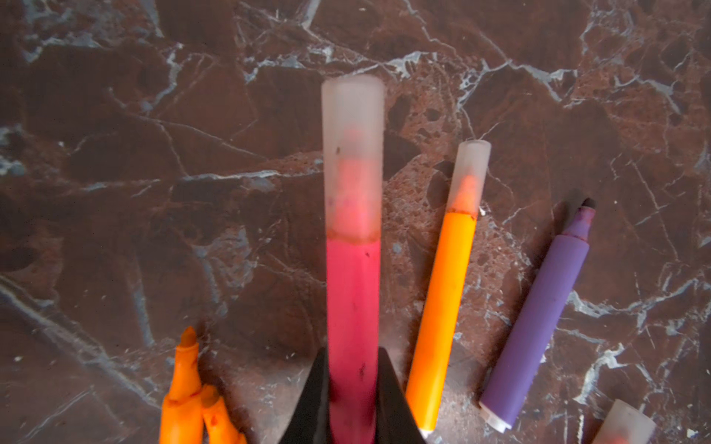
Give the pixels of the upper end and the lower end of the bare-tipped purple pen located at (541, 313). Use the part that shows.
(592, 199) and (491, 426)

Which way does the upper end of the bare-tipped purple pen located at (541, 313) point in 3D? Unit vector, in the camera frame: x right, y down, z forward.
[0.50, -0.86, 0.10]

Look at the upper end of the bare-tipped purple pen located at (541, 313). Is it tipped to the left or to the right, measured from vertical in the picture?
right

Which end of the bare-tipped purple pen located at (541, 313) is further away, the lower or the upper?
upper

